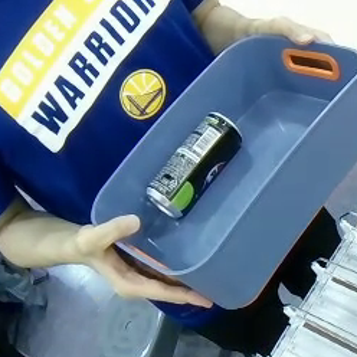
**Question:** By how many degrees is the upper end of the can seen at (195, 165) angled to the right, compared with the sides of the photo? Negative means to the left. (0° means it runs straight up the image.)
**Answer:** 38

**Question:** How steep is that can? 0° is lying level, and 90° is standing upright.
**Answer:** 2°

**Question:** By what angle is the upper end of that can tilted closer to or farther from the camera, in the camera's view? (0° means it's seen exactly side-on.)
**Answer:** 11° farther

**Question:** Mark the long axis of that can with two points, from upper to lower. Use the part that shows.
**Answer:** (231, 121) and (160, 210)

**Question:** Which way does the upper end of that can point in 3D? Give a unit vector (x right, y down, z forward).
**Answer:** [0.61, -0.78, 0.15]

